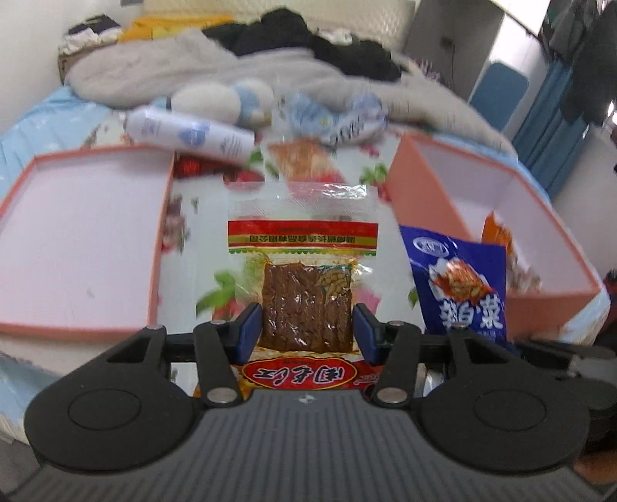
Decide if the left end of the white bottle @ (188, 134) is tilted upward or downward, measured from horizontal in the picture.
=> upward
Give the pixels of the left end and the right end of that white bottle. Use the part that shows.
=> (125, 118) and (251, 152)
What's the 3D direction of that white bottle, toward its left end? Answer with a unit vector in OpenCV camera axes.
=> [-0.88, -0.20, -0.44]
